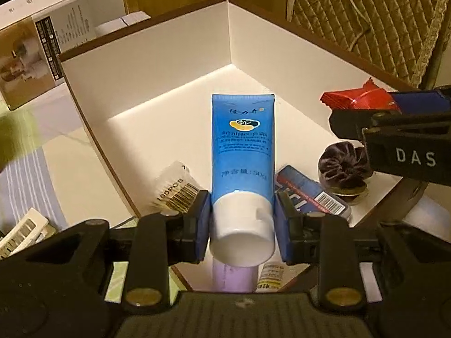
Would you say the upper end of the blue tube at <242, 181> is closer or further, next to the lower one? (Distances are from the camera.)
Further.
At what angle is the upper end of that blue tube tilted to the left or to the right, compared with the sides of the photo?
1° right.
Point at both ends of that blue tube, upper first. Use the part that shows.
<243, 93> and <241, 269>
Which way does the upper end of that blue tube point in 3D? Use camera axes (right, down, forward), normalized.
x=0.05, y=-0.68, z=0.73
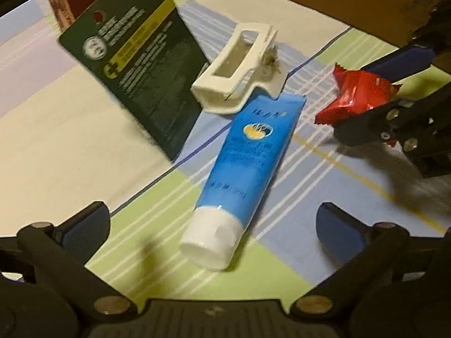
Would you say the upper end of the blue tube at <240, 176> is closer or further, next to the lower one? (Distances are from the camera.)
Further.
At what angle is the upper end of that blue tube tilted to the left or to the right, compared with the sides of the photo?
24° right.
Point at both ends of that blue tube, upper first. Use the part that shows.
<280, 86> and <199, 265>
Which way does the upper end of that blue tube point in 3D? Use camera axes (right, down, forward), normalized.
x=0.34, y=-0.67, z=0.66
